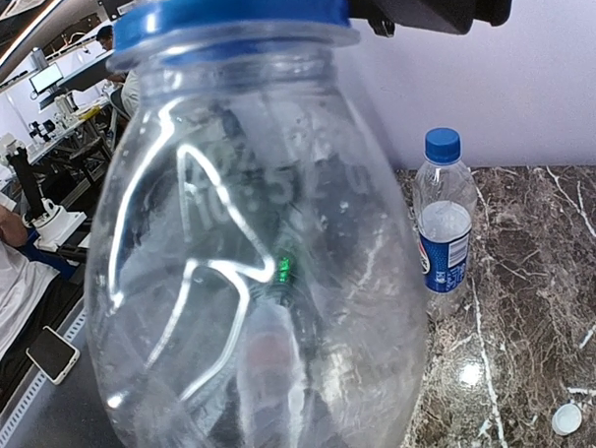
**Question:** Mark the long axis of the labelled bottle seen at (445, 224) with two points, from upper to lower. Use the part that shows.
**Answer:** (437, 129) and (445, 319)

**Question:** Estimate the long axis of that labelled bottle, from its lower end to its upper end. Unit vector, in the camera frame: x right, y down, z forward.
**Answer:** (-0.28, -0.80, -0.53)

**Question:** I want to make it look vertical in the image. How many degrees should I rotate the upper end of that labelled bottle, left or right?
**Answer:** turn it 2 degrees right

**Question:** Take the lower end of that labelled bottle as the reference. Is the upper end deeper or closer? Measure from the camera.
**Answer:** closer

